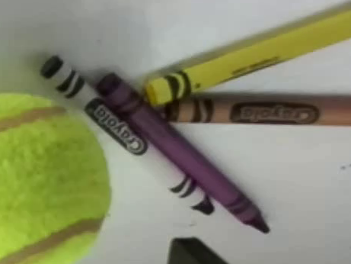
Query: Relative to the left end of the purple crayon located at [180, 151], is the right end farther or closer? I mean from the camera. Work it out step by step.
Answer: Ends: right [268, 231]; left [101, 80]
Axis, left to right (right, down, forward): x=0.60, y=0.61, z=0.52
Result: farther
